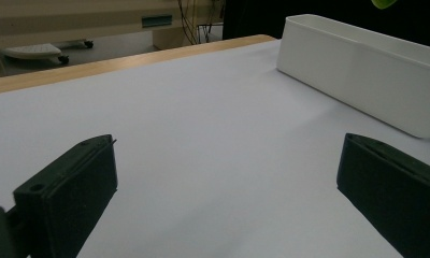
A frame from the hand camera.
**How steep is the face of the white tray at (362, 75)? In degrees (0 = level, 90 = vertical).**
88°

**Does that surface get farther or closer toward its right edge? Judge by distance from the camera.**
closer

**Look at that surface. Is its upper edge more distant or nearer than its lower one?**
nearer

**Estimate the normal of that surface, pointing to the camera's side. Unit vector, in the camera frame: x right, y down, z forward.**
(-0.76, 0.36, -0.54)

